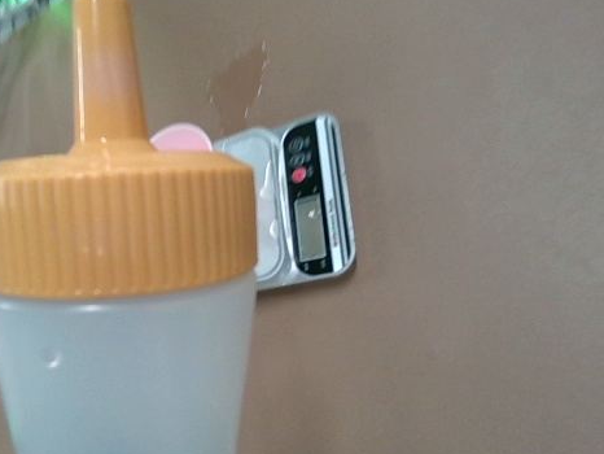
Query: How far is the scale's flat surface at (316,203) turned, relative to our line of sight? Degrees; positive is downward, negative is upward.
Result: -20
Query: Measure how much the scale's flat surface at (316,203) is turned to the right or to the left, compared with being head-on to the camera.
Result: 20° left
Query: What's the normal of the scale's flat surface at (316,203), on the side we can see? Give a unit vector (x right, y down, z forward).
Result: x=-0.35, y=-0.29, z=-0.89
